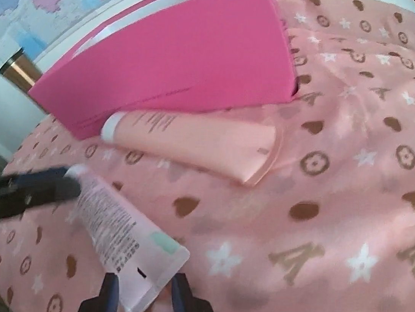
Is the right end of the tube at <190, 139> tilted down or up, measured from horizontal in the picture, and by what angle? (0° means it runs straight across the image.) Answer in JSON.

{"direction": "down", "degrees": 13}

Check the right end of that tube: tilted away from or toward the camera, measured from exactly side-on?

toward

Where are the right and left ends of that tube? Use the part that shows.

<276, 163> and <102, 124>

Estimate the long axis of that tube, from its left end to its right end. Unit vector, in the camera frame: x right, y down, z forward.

(0.87, 0.23, -0.43)

